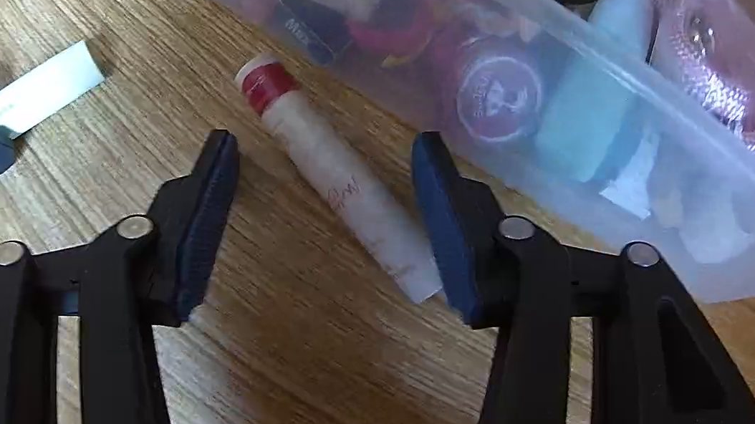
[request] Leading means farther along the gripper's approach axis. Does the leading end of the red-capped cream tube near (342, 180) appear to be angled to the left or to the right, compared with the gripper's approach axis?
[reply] left
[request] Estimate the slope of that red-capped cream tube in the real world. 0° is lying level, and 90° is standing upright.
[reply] 1°
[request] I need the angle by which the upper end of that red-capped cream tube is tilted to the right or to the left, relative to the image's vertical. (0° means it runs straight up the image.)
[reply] left by 39°
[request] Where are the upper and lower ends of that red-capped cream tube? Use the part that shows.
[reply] (248, 61) and (439, 294)
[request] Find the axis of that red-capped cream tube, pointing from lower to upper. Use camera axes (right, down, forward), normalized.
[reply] (-0.63, -0.77, 0.00)
